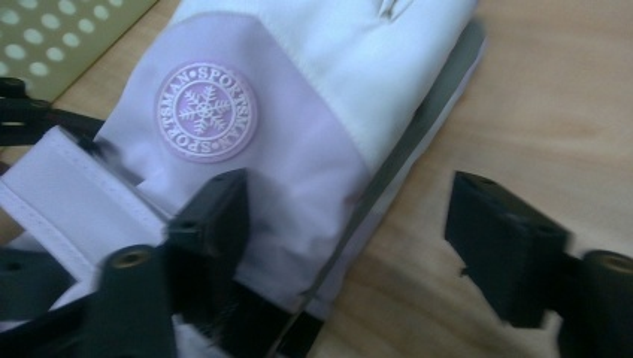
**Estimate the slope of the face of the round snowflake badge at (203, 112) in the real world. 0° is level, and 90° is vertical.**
29°

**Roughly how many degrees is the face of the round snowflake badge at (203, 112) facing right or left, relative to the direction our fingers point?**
4° left

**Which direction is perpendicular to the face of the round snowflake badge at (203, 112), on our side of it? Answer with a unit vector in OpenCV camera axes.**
x=-0.05, y=0.00, z=-1.00

